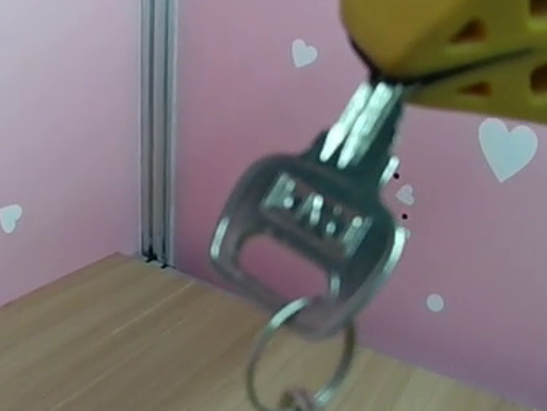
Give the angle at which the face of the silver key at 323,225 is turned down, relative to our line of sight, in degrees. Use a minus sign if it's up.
-11

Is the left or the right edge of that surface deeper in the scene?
left

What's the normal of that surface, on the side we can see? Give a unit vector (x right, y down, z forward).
[-0.33, -0.21, -0.92]

